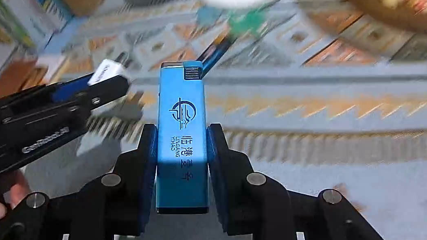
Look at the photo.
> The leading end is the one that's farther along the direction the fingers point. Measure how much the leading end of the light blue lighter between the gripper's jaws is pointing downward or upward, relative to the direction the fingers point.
39 deg up.
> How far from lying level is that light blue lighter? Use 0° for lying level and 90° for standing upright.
9 deg.
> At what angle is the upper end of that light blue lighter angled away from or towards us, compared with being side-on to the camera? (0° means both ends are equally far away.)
22 deg away.
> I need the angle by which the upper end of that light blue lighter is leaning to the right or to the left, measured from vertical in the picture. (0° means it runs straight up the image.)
3 deg left.
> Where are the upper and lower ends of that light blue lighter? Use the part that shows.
(178,61) and (186,213)
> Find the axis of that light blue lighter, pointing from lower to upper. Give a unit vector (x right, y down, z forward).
[-0.11, -0.91, 0.40]
